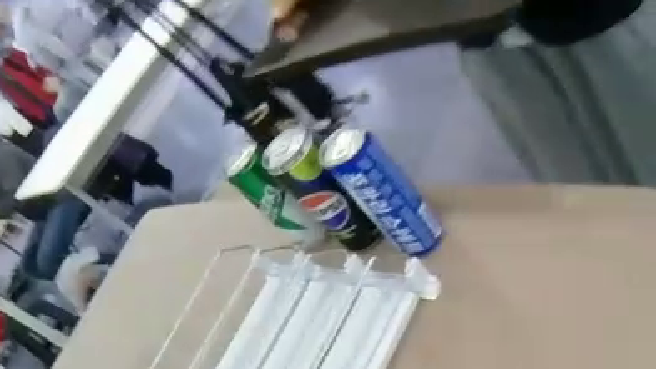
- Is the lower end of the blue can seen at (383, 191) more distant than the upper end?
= yes
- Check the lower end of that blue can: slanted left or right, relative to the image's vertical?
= right
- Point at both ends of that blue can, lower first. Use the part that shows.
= (431, 251) and (332, 133)
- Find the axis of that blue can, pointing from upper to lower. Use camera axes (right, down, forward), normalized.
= (0.61, 0.66, 0.44)
